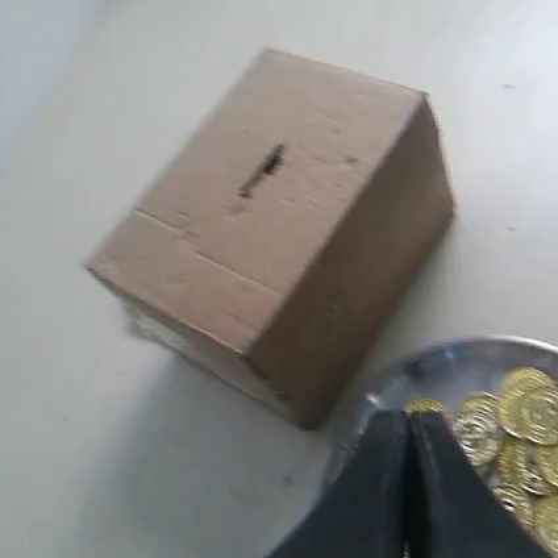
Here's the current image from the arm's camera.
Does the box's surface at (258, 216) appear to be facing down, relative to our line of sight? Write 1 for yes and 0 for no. 0
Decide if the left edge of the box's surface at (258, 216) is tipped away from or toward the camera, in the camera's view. away
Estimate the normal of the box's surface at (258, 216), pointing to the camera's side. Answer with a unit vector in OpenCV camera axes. x=-0.39, y=-0.50, z=-0.78
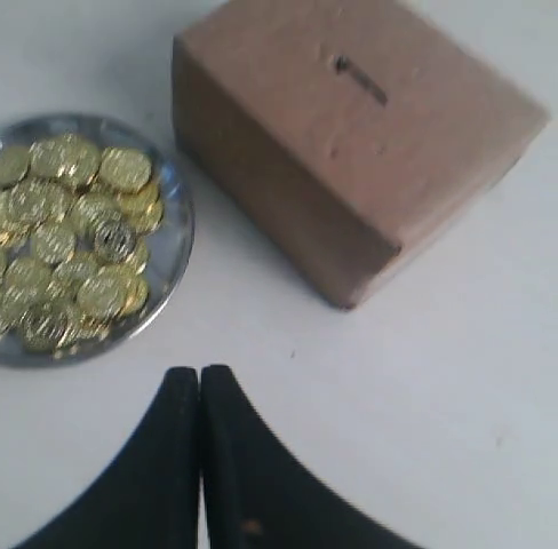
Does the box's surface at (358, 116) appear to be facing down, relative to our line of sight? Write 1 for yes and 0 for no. 0
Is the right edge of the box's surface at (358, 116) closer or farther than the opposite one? farther
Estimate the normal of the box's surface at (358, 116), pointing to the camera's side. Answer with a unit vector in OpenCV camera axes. x=0.13, y=-0.39, z=-0.91
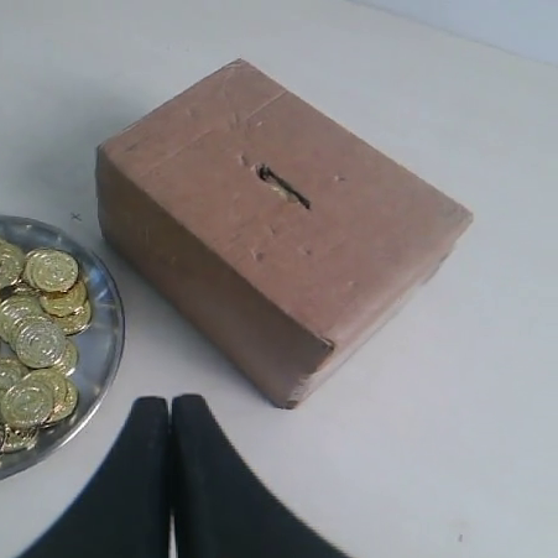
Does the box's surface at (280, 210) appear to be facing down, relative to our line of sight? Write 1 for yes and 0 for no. 0
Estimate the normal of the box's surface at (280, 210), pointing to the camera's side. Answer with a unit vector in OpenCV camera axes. x=0.17, y=-0.53, z=-0.83
